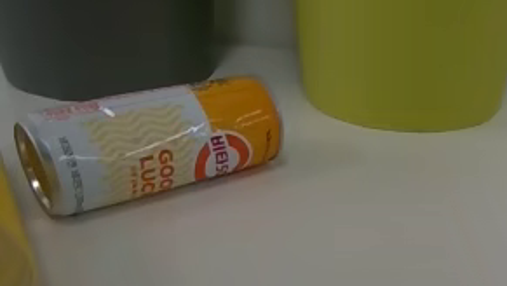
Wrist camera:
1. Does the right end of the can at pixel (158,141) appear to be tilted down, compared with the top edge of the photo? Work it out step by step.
Ends: right (279,114); left (24,171)
Result: No.
